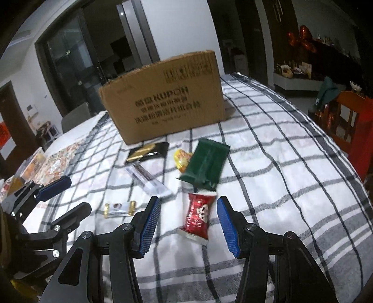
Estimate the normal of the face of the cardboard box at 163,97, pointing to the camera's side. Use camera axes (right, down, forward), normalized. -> (0.05, 0.66, -0.75)
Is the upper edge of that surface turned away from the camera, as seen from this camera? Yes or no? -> no
